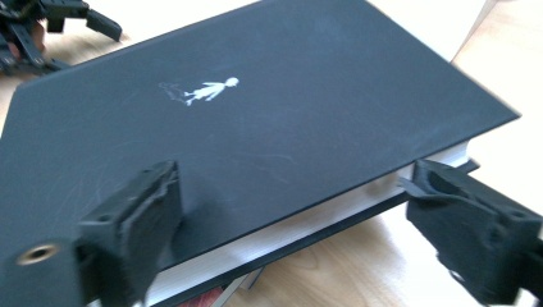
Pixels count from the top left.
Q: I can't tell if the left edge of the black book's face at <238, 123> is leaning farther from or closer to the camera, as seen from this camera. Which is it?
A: Farther
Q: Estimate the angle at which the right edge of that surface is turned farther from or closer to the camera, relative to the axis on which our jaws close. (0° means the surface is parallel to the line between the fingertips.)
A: 5° closer
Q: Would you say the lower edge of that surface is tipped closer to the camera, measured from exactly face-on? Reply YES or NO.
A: YES
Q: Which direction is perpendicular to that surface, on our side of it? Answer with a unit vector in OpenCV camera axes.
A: x=-0.08, y=-0.56, z=-0.83
